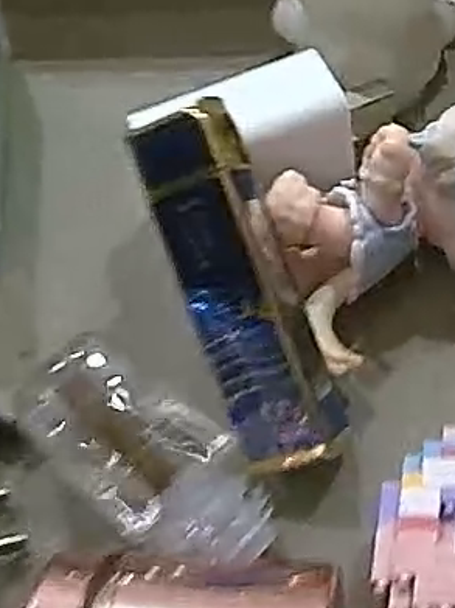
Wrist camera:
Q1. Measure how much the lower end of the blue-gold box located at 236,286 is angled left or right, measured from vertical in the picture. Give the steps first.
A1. Ends: lower 303,470; upper 171,101
Result: Right by 20 degrees.

